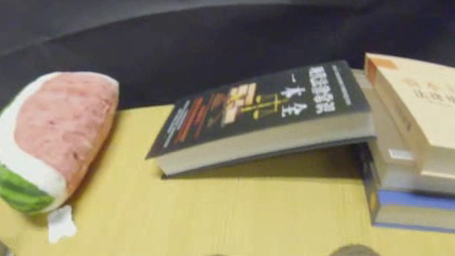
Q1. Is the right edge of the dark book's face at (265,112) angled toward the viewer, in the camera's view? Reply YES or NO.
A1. YES

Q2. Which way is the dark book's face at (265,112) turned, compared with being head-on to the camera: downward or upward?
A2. upward

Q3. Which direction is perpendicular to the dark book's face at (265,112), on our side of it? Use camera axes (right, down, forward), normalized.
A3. x=-0.43, y=-0.78, z=-0.47

